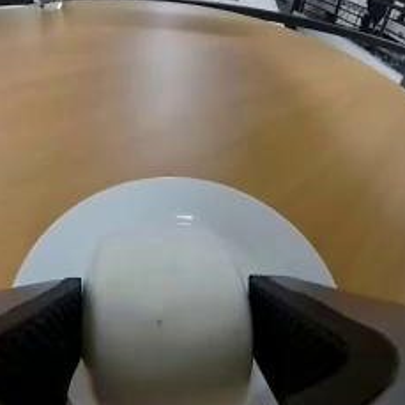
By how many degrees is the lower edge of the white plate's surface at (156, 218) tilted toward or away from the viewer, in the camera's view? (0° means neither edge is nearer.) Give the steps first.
Normal (right, down, forward): [0.18, -0.64, -0.75]
Result: 36 degrees toward the viewer.
